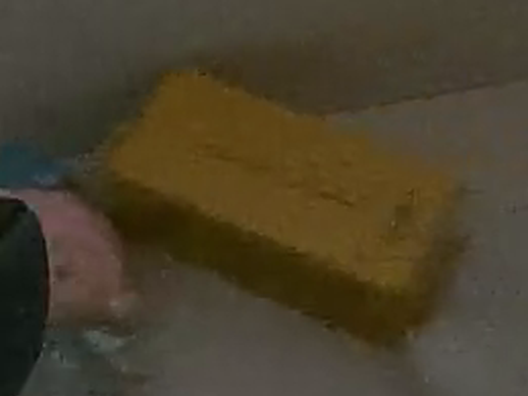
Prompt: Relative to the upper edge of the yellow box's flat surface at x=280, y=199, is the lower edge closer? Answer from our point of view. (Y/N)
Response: Y

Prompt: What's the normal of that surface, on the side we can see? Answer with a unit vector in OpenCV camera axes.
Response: [-0.09, -0.47, -0.88]

